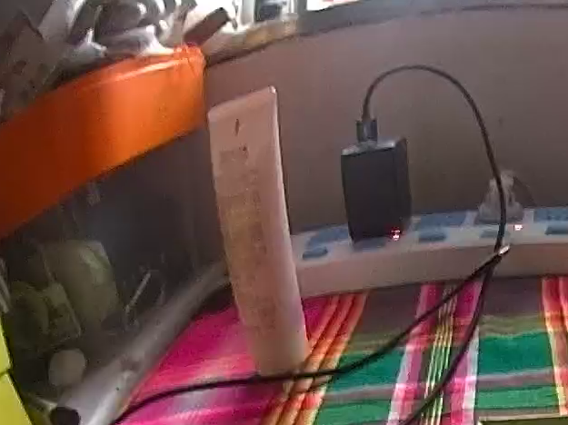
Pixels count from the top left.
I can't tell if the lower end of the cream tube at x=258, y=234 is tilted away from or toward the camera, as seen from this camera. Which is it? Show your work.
Ends: lower x=284, y=374; upper x=248, y=92
Axis, upper to lower (right, down, forward): [0.18, 0.97, 0.14]
Result: Away from the camera
